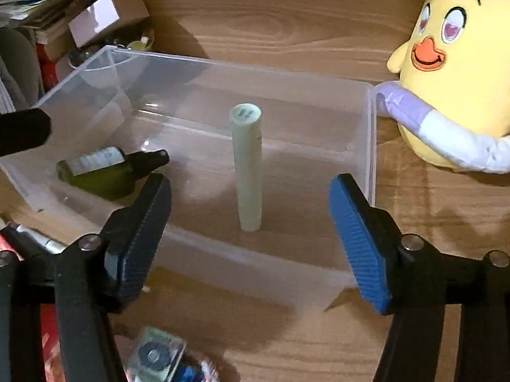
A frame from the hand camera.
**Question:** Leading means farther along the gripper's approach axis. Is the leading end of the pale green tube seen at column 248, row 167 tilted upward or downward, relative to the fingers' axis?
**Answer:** Downward

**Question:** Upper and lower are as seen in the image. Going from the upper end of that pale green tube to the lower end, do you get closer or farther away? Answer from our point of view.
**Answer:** Farther away

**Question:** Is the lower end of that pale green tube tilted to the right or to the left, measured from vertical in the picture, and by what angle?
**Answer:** To the right by 4 degrees

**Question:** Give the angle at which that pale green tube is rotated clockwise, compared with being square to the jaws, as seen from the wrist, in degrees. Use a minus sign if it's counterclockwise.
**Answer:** -3

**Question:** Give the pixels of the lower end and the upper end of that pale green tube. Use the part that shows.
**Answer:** column 253, row 231 and column 244, row 103

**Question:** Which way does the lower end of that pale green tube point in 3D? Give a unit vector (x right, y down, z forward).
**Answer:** [0.03, 0.58, 0.82]

